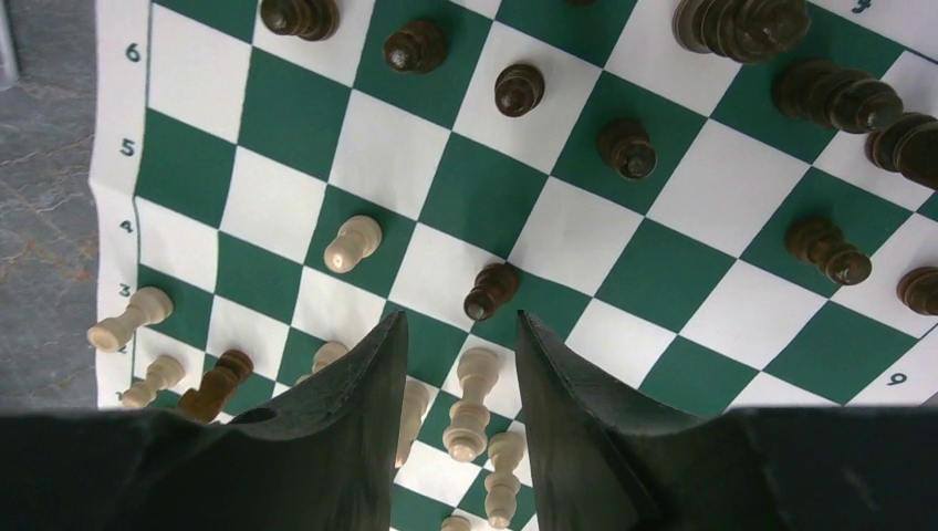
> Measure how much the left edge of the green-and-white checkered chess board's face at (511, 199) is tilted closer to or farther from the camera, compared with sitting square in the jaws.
Farther from the camera by 9°
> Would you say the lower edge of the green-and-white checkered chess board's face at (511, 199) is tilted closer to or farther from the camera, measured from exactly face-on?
Farther from the camera
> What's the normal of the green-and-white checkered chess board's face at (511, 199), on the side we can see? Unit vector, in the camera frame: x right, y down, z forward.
x=-0.15, y=0.45, z=-0.88
